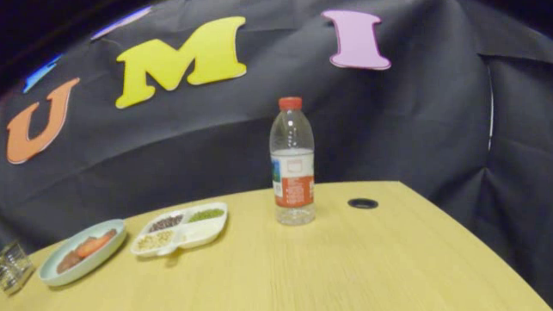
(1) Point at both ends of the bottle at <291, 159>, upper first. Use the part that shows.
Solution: <290, 97> and <294, 224>
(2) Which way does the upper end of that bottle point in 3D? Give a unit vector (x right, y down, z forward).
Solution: [-0.06, -1.00, -0.04]
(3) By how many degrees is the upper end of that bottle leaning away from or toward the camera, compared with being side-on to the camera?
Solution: 4 degrees toward.
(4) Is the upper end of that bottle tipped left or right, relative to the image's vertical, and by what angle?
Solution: 2 degrees left.
